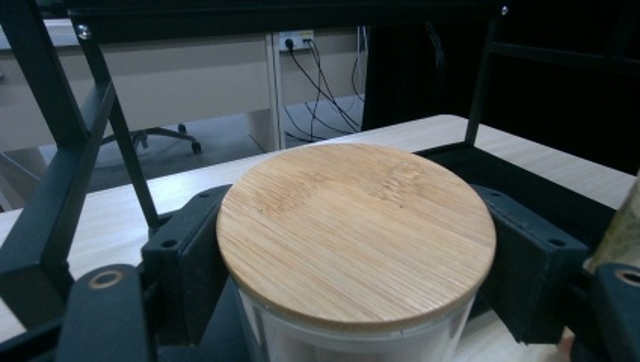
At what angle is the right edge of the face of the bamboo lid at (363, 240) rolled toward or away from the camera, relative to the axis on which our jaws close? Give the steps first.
Normal (right, down, forward): (0.00, -0.79, -0.62)
Line between the fingertips: (1.00, 0.00, 0.00)
Result: 0 degrees
